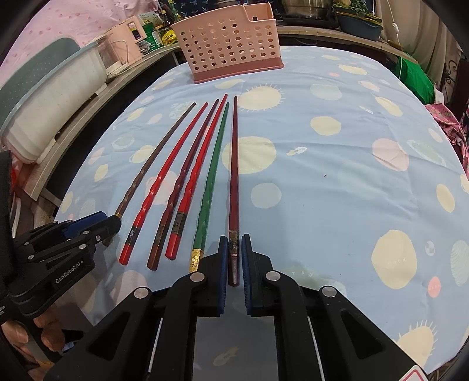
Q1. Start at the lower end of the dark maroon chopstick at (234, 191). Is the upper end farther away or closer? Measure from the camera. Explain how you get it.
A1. Ends: upper (235, 96); lower (233, 286)
Axis, lower to upper (right, down, forward): (0.01, -0.83, 0.56)
Result: farther away

